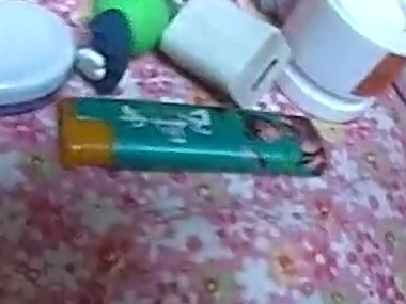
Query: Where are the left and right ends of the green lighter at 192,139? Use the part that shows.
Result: 56,132 and 327,152
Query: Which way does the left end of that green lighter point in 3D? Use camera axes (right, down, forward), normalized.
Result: (-0.92, -0.06, -0.38)
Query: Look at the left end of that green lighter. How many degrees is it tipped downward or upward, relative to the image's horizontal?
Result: Up by 4 degrees.
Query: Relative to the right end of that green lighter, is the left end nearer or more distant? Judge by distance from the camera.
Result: Nearer.
